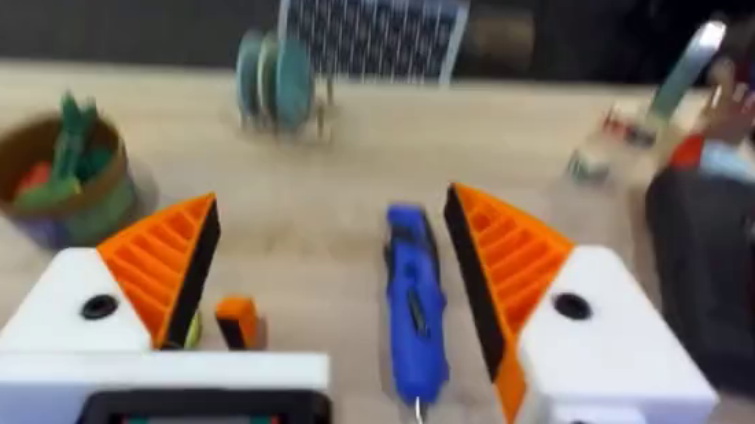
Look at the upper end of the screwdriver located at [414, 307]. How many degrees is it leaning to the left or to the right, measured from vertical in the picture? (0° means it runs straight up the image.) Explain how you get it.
Ends: upper [407, 204]; lower [422, 423]
Result: left by 4 deg

